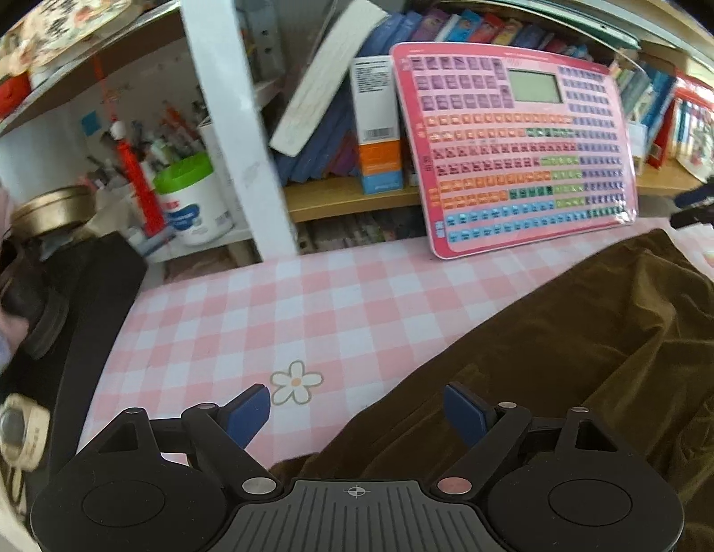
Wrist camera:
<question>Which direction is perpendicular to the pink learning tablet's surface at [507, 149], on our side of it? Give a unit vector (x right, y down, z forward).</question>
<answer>(0.12, 0.20, -0.97)</answer>
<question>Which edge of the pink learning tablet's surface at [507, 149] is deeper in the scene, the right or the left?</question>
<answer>right</answer>
